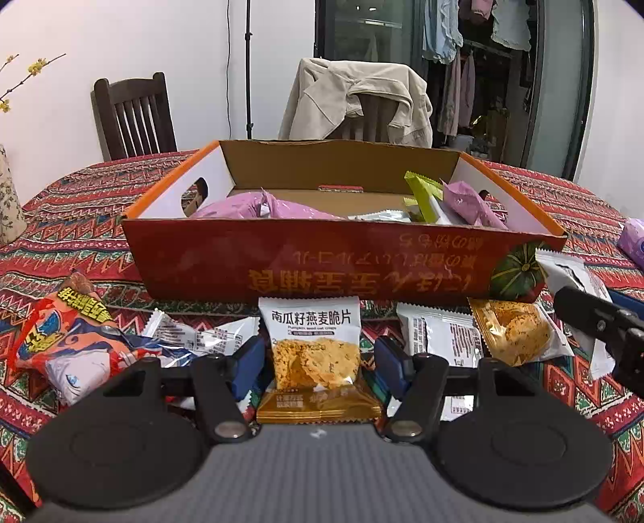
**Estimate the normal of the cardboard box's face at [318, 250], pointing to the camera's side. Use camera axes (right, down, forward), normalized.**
x=0.00, y=0.62, z=-0.78

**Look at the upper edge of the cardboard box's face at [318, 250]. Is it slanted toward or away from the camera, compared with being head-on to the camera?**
Toward the camera.

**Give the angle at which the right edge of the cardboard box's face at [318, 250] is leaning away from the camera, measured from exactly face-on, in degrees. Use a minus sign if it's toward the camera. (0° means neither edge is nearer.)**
0

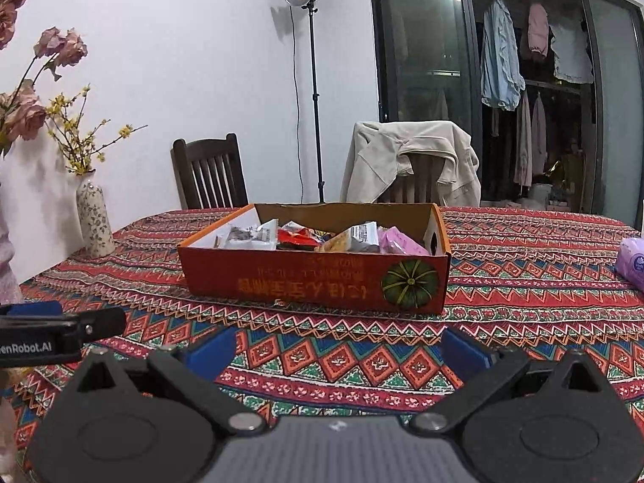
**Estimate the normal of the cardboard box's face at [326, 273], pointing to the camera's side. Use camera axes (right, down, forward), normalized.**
x=-0.26, y=0.39, z=-0.88

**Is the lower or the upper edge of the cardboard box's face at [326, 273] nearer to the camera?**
The upper edge.

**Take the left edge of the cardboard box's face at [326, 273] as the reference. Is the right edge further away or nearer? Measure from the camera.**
Nearer.

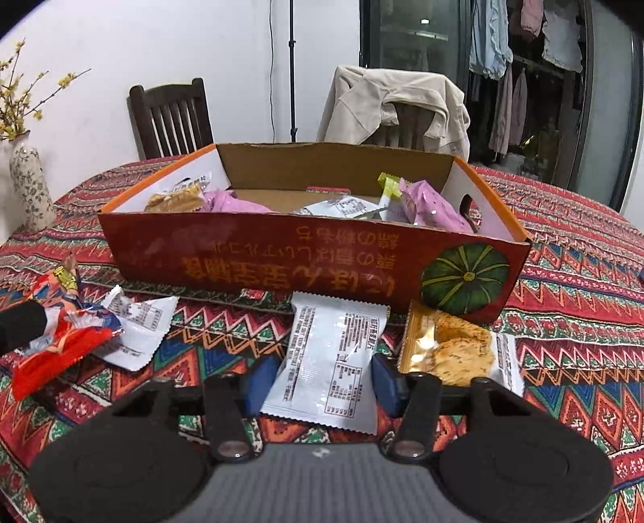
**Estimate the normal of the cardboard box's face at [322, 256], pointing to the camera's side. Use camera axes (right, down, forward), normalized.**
x=-0.18, y=0.59, z=-0.79

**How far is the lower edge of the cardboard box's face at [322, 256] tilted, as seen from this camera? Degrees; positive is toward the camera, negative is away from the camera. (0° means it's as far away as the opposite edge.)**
-36

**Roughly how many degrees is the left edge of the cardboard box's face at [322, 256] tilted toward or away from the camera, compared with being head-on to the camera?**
Away from the camera by 12 degrees.

